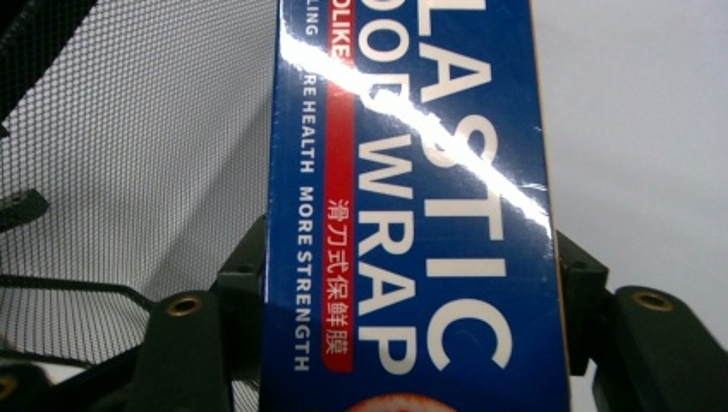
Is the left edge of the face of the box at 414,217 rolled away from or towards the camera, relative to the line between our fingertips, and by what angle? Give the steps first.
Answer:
Normal (right, down, forward): (-0.04, -0.21, -0.98)
Line between the fingertips: (1.00, 0.01, 0.01)
Result: 3 degrees away.
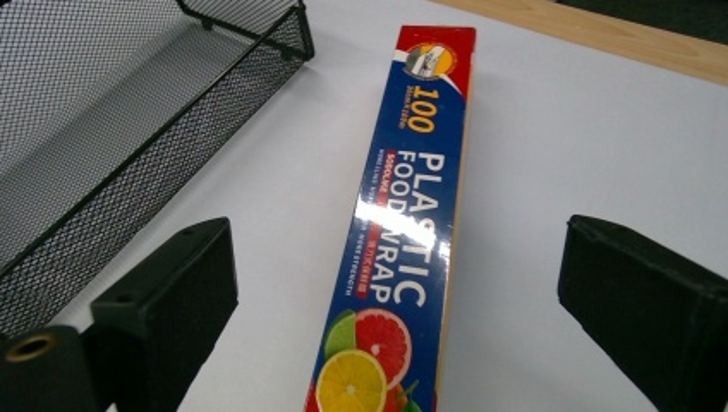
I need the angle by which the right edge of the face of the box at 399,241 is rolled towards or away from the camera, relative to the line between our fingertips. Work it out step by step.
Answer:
Normal (right, down, forward): (-0.11, -0.49, -0.86)
Line between the fingertips: (1.00, 0.01, 0.01)
Result: 7 degrees towards.
